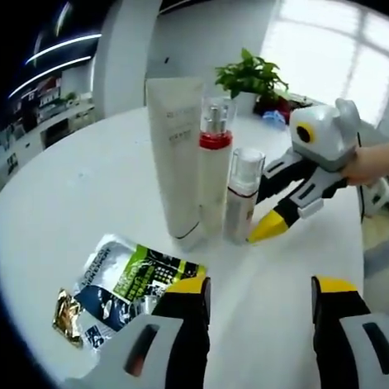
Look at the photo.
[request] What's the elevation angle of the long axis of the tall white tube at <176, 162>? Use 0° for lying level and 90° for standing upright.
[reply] 87 deg.
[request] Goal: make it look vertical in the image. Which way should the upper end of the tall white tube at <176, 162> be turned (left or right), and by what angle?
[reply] Turn it 5 deg right.
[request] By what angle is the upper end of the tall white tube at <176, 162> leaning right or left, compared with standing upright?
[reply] 3 deg left.
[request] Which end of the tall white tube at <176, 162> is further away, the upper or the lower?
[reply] The lower end.
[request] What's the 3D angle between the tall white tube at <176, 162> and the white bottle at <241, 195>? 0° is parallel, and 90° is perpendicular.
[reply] 6 deg.
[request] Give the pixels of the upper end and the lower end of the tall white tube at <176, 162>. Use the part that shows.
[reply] <175, 76> and <190, 248>
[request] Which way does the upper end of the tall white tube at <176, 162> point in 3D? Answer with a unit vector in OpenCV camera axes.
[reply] [-0.07, -0.79, -0.61]
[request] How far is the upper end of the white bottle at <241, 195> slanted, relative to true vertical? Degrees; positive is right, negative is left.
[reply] 0
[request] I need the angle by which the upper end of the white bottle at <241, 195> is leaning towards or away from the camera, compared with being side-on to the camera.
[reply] 35 deg towards the camera.
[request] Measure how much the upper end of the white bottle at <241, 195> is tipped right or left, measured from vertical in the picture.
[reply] 11 deg right.
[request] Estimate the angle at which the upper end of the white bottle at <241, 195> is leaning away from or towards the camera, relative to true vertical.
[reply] 5 deg away from the camera.
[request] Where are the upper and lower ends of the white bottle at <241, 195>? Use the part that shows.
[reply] <250, 148> and <233, 242>
